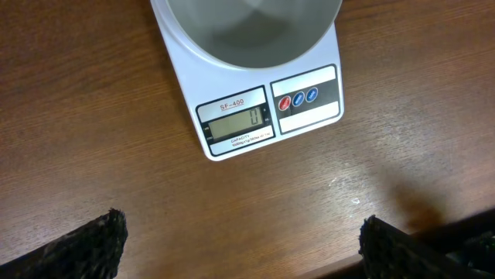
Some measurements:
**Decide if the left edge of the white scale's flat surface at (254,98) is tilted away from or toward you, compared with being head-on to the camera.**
Toward

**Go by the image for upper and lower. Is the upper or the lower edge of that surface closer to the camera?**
Upper

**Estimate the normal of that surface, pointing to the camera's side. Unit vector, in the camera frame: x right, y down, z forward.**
(0.20, 0.36, -0.91)

